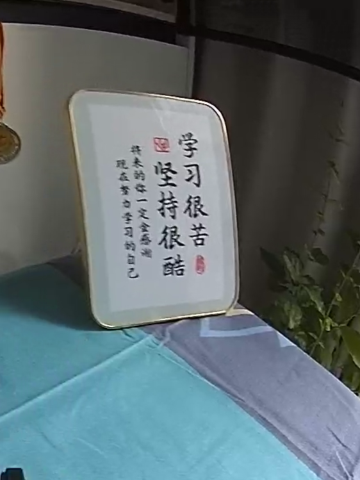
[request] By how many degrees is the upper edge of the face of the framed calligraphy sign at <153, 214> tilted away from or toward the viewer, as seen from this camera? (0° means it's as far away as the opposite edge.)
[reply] Away by 3°.
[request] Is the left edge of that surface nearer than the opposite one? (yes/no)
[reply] Yes.
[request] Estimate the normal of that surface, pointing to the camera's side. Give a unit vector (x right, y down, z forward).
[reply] x=0.58, y=0.01, z=-0.82
